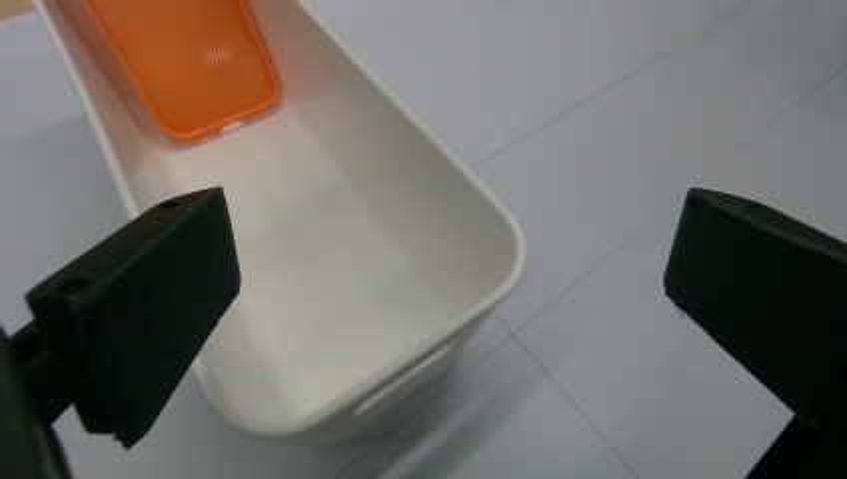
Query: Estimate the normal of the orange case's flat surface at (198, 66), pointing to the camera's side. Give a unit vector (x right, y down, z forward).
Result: [0.49, 0.33, -0.80]
